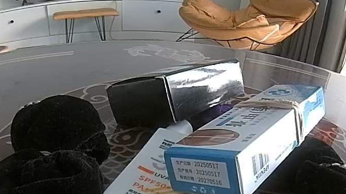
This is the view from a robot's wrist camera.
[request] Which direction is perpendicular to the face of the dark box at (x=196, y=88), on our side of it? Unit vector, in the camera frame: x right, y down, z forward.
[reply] [0.82, -0.10, -0.56]
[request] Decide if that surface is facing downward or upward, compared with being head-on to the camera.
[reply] up
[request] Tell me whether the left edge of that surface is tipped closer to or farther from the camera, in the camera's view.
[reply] closer
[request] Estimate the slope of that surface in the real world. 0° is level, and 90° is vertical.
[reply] 67°
